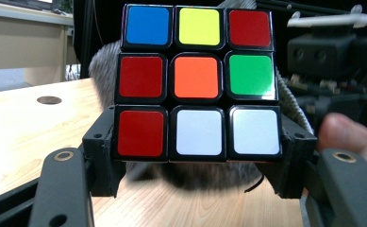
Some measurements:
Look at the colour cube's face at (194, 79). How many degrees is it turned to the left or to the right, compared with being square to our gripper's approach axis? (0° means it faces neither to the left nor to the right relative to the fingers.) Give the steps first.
Normal (right, down, forward): (0.06, -0.11, -0.99)
Fingers: (-0.08, -0.30, 0.95)
Result: To the left by 1 degree.
